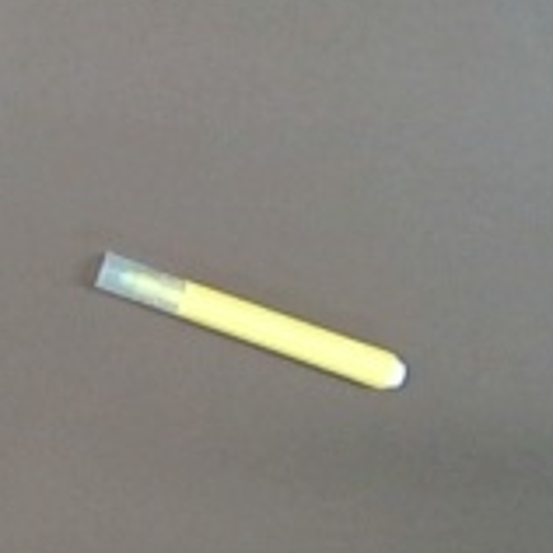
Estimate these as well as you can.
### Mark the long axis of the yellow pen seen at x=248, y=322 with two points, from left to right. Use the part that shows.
x=99, y=268 and x=404, y=379

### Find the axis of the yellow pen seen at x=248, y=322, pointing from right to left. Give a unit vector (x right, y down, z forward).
x=-0.91, y=-0.34, z=-0.24

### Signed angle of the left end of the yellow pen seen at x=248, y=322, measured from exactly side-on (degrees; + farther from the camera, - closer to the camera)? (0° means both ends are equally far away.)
-13

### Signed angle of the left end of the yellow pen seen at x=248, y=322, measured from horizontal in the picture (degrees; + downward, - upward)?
-20

